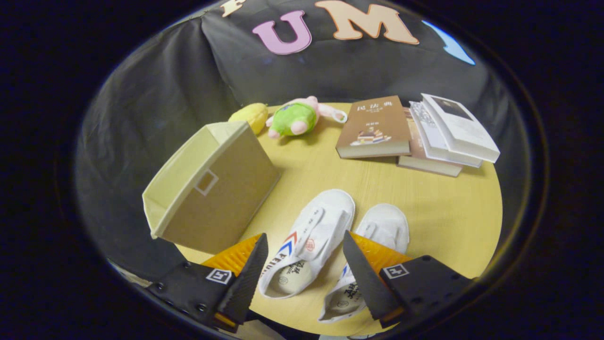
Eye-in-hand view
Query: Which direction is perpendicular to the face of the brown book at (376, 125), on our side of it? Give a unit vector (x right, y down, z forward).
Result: [-0.50, -0.65, -0.57]
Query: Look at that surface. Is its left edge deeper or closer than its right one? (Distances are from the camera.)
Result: deeper
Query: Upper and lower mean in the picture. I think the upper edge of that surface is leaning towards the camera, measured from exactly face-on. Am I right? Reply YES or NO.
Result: NO
